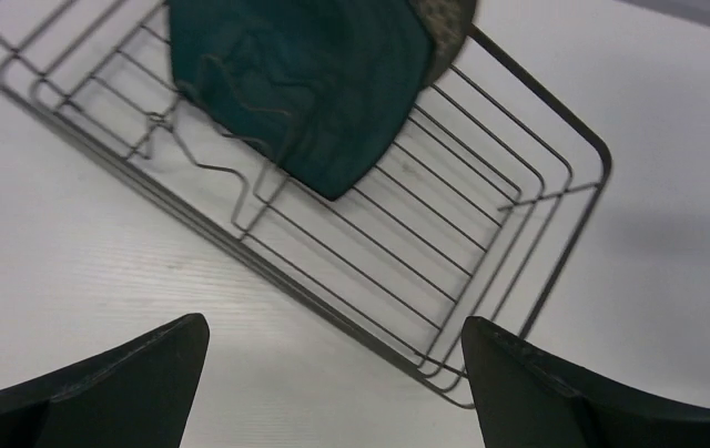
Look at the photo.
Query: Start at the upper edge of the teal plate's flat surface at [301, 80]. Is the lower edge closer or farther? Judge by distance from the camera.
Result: Farther
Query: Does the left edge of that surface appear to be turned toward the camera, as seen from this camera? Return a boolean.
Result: False
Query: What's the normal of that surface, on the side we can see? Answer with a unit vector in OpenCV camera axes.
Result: (-0.46, 0.63, -0.63)
